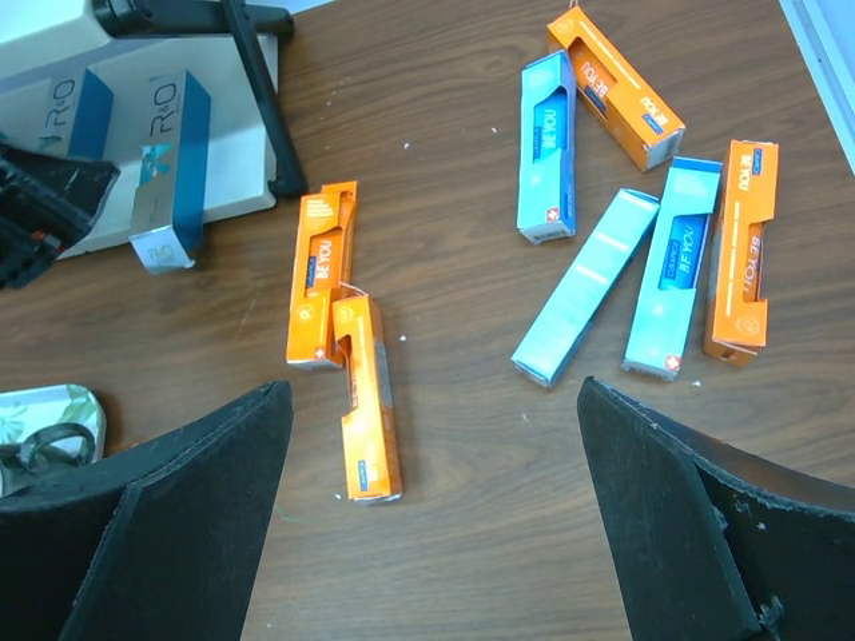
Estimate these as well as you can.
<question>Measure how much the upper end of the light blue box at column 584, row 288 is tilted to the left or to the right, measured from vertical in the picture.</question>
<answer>to the right by 31°</answer>
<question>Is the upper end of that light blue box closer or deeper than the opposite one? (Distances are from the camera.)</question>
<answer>deeper</answer>
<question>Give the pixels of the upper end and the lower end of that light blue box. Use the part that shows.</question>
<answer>column 642, row 191 and column 529, row 378</answer>
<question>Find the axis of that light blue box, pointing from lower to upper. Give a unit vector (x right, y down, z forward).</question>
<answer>[0.54, -0.84, 0.12]</answer>
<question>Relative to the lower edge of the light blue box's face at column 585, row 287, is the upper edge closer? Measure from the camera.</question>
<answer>no</answer>
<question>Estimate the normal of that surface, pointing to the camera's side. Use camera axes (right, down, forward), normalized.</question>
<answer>[-0.25, -0.30, -0.92]</answer>
